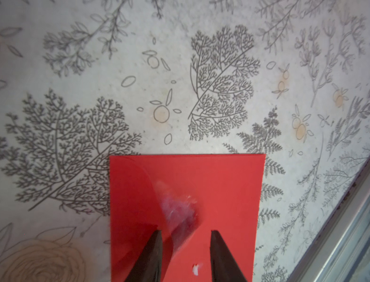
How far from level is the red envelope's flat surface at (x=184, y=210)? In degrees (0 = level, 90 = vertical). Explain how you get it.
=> Normal (right, down, forward): (0.34, 0.10, -0.93)
Up: (0.34, 0.12, -0.93)
Result: 1°.
